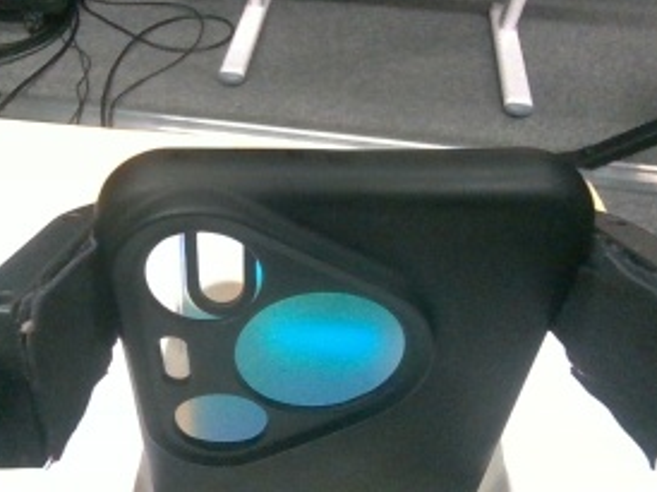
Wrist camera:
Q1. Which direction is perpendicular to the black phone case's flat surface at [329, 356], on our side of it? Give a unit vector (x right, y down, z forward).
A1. [0.11, 0.50, -0.86]

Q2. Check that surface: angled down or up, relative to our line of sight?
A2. Down

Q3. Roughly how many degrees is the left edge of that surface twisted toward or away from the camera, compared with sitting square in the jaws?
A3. 1 degree toward

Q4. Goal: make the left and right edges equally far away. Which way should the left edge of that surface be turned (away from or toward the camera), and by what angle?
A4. Turn it 8 degrees away from the camera

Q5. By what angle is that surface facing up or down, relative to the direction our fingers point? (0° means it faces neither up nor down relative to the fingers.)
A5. 7 degrees down

